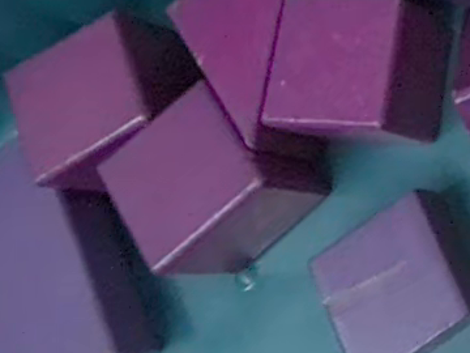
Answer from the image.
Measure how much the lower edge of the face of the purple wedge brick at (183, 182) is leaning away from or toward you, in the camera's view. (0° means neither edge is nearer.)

toward by 8 deg

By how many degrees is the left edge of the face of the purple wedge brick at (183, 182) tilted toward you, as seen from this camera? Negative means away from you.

-37

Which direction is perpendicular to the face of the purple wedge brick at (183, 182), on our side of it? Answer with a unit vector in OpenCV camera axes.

[-0.56, -0.11, -0.82]

